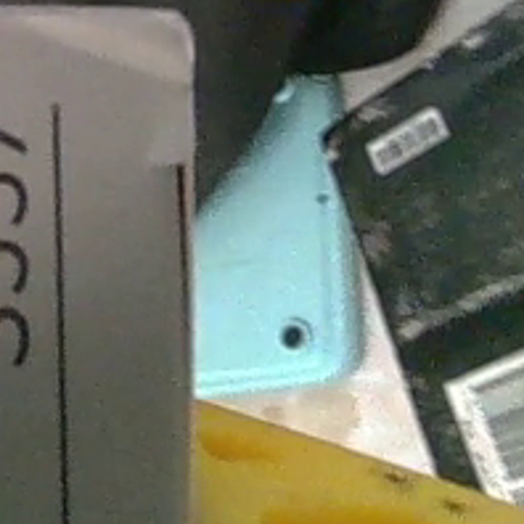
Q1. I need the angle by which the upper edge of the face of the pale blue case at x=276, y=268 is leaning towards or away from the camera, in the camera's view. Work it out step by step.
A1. Normal (right, down, forward): x=-0.52, y=-0.24, z=-0.82
Result: away by 16 degrees

